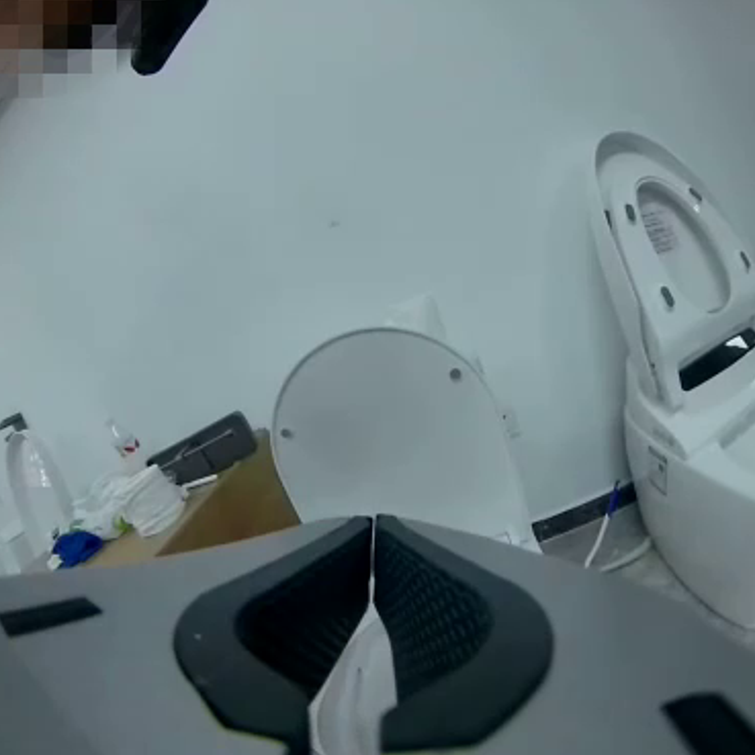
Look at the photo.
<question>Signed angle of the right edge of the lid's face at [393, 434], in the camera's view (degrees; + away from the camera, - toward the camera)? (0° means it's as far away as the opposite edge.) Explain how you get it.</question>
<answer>Normal (right, down, forward): (-0.16, 0.22, -0.96)
Result: -7</answer>
